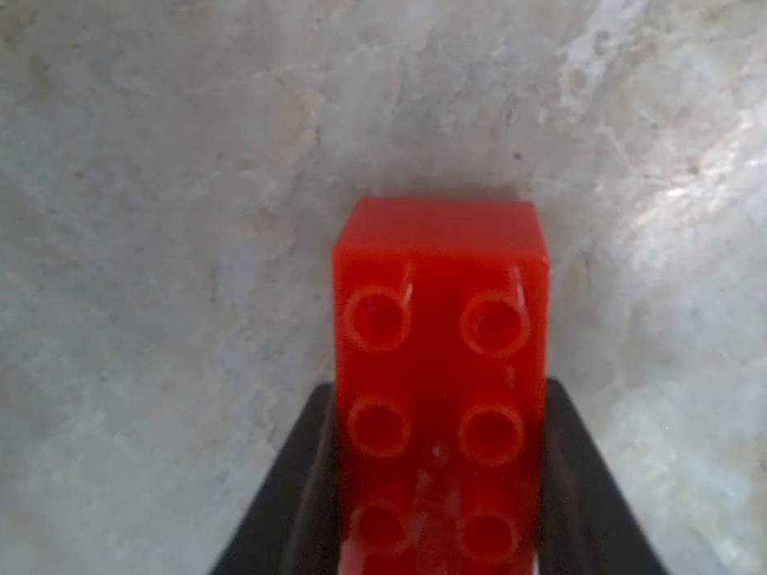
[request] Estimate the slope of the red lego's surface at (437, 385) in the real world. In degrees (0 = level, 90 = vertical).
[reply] 4°
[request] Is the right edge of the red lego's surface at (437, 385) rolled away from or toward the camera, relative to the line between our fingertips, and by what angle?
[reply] toward by 4°
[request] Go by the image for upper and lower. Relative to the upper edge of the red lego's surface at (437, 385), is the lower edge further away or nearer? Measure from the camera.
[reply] further away
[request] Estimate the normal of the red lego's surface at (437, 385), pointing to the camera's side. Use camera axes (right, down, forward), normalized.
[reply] (-0.14, 0.41, -0.90)
